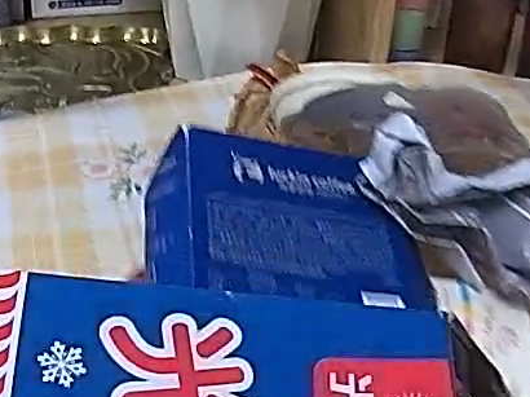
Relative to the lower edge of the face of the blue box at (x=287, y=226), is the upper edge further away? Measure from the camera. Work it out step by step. Normal (right, down, forward): x=0.33, y=-0.64, z=-0.69
Result: Yes
